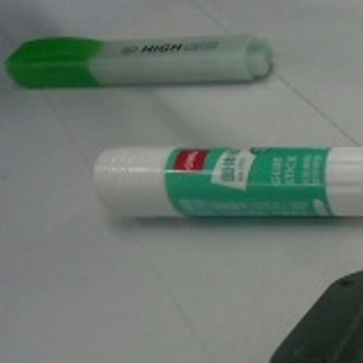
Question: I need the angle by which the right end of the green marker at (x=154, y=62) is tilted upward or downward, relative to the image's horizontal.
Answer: 0°

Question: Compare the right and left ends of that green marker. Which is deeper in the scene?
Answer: left

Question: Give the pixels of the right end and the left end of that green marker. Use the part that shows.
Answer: (x=273, y=60) and (x=3, y=61)

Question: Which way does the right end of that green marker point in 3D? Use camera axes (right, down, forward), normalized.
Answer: x=0.86, y=-0.05, z=-0.51

